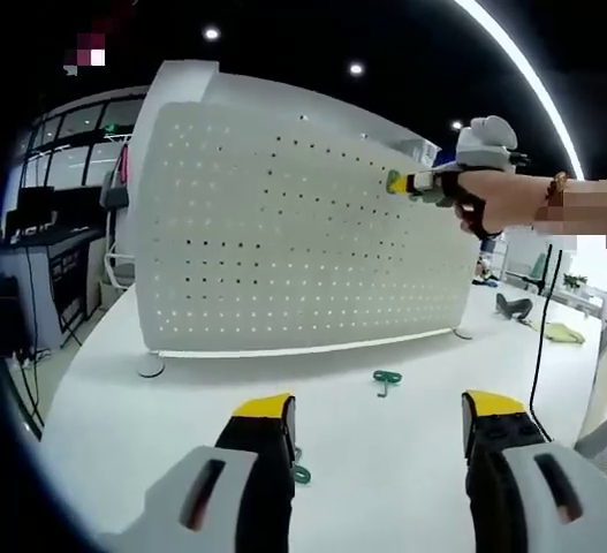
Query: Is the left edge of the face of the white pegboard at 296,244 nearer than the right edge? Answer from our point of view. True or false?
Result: true
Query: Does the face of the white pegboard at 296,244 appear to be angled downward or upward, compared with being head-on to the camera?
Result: down
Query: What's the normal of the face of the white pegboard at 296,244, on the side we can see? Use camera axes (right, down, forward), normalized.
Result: [0.29, 0.27, -0.92]
